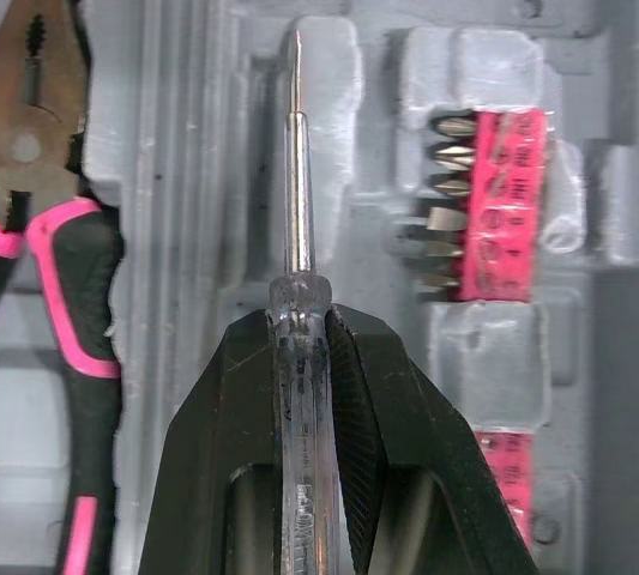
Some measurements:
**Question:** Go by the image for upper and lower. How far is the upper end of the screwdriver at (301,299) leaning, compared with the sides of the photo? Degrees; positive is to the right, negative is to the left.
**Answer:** -2

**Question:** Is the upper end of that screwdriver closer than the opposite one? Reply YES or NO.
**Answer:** NO

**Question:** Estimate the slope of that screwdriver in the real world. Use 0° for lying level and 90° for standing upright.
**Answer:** 10°

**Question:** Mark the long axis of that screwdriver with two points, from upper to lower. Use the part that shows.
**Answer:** (293,32) and (310,574)

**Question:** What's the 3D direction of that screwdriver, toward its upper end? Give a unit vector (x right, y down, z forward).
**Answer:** (-0.04, -0.98, 0.21)

